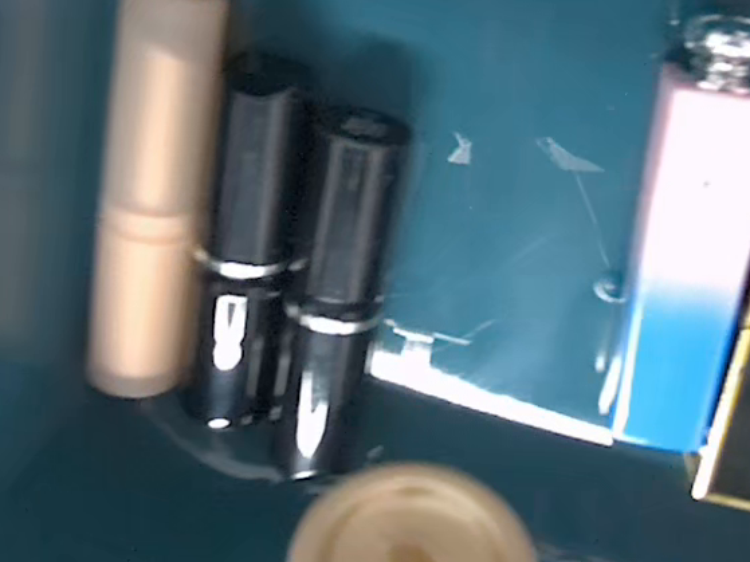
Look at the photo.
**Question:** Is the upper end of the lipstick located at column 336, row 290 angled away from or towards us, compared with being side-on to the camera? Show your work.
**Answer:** Ends: upper column 367, row 110; lower column 303, row 479
Axis, lower to upper (right, down, forward): x=0.18, y=-0.87, z=-0.45
Result: Towards

